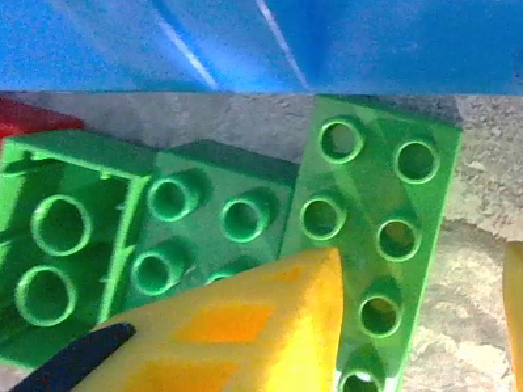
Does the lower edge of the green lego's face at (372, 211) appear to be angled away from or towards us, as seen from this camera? away
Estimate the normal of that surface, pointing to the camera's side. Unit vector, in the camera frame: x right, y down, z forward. x=-0.33, y=0.23, z=-0.92
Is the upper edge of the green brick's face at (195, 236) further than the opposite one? no
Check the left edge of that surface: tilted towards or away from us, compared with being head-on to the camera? away
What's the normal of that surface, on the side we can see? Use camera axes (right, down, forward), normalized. x=-0.35, y=0.18, z=-0.92
